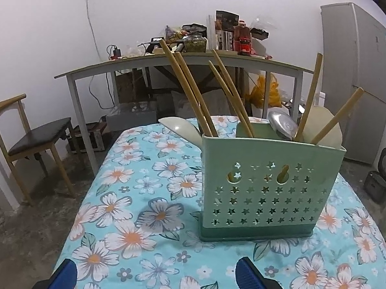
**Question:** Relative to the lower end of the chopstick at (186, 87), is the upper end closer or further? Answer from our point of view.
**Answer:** Closer

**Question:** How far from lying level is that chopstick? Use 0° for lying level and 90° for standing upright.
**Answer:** 67°

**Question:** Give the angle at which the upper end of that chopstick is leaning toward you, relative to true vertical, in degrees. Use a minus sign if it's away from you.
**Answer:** 3

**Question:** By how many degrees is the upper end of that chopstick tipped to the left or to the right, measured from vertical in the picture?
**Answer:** Left by 27°

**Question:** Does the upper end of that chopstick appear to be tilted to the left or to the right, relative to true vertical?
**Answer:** Left

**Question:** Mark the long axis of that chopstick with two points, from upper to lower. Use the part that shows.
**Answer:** (160, 40) and (209, 137)

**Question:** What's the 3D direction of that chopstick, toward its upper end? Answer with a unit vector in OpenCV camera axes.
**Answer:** x=-0.37, y=-0.82, z=-0.45

